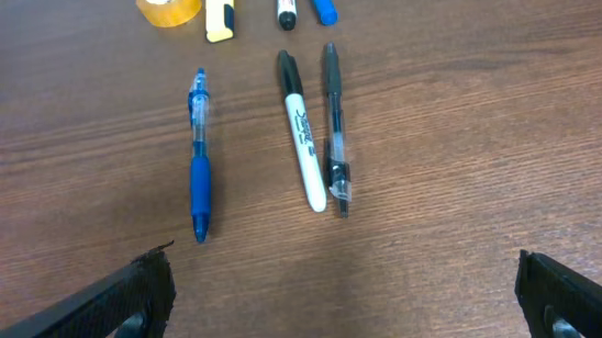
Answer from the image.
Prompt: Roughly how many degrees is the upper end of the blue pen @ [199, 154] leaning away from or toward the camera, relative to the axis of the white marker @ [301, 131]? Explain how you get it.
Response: Ends: upper [198, 68]; lower [201, 242]
Axis, lower to upper (right, down, forward): (-0.19, -0.80, 0.57)
Other ends: upper [283, 50]; lower [319, 211]
Other axis, lower to upper: (-0.18, -0.84, 0.51)
Result: 4 degrees away

